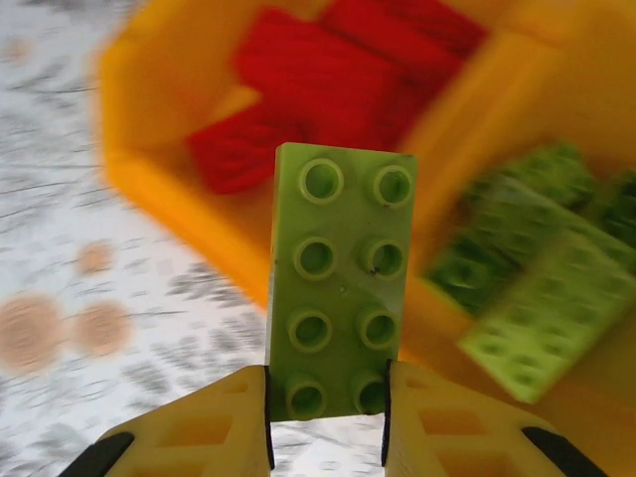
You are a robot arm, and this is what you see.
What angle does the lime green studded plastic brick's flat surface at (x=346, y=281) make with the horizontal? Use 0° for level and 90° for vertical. 16 degrees
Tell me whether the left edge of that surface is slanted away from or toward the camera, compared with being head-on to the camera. toward
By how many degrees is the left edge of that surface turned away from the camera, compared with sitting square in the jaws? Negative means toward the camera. -12
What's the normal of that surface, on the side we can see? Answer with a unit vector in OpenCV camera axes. x=0.20, y=0.06, z=-0.98
